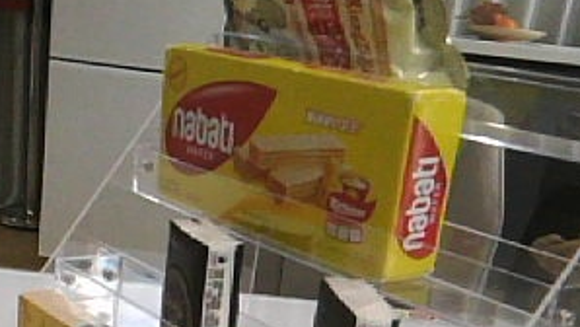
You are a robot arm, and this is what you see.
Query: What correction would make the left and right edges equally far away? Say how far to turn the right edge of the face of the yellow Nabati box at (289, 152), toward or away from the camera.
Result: Turn it 47 degrees away from the camera.
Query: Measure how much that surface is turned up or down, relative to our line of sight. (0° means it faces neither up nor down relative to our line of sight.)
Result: 3 degrees down.
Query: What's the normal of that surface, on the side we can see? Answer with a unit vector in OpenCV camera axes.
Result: x=-0.73, y=0.04, z=-0.68
